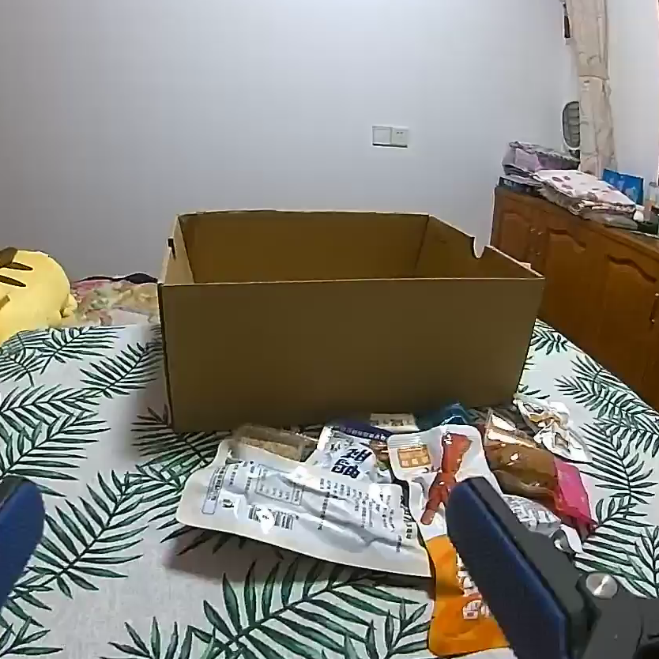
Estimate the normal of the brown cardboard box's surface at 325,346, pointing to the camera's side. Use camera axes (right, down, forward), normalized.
(0.24, 0.45, -0.86)

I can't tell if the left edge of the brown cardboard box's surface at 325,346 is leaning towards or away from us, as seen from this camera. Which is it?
towards us

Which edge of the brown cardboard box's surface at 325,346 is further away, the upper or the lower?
the lower edge

